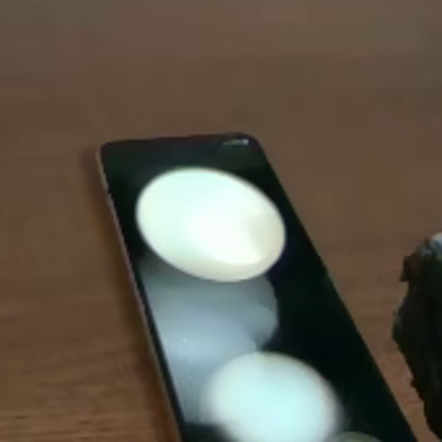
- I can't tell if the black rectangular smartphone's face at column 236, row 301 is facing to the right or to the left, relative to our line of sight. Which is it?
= To the right
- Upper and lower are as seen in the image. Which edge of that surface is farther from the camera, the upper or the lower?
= The upper edge
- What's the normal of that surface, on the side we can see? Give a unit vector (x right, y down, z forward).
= [0.19, -0.66, -0.73]
